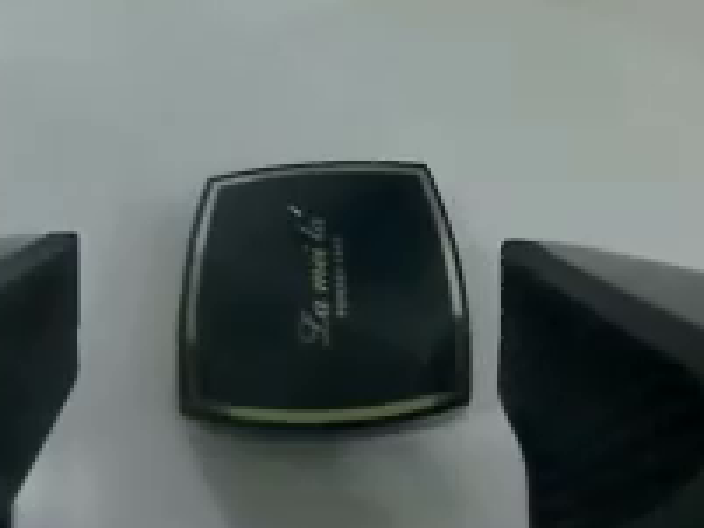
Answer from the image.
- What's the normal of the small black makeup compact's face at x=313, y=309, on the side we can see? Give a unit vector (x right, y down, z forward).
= [-0.03, -0.38, -0.92]
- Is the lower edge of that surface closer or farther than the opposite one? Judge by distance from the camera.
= Closer
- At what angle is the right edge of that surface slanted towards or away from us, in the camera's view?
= Towards us by 5°
